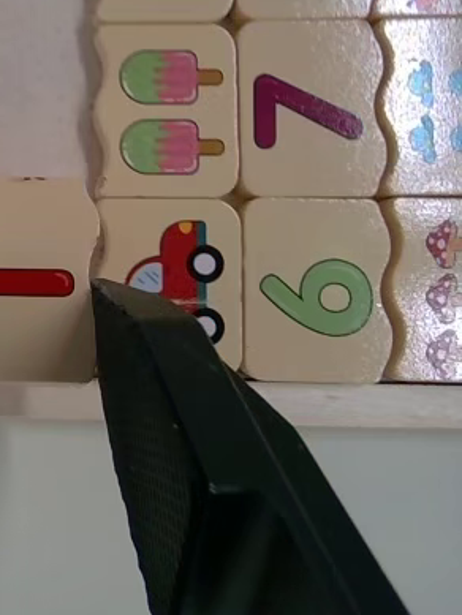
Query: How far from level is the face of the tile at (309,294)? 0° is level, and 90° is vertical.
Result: 1 degree
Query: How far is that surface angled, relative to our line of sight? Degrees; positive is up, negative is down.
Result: -1
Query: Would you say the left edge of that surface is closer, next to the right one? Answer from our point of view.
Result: yep
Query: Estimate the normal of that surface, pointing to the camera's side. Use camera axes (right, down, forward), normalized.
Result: (0.36, 0.03, -0.93)
